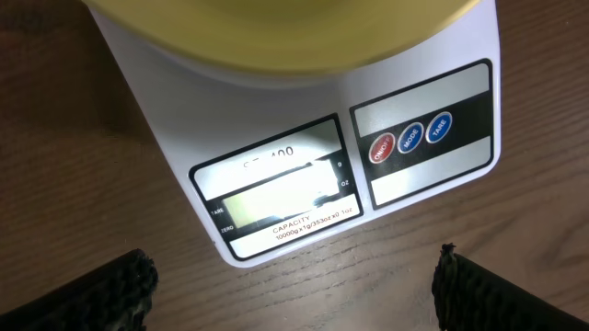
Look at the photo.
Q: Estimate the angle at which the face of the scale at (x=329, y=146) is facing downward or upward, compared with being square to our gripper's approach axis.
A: Up by 4°
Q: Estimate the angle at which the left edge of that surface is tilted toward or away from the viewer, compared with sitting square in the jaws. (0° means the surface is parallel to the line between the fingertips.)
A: Toward by 10°
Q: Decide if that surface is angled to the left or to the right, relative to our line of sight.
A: Right
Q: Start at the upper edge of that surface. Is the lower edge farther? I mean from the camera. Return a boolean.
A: True
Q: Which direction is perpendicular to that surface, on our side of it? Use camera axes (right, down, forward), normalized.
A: (0.17, 0.37, -0.91)
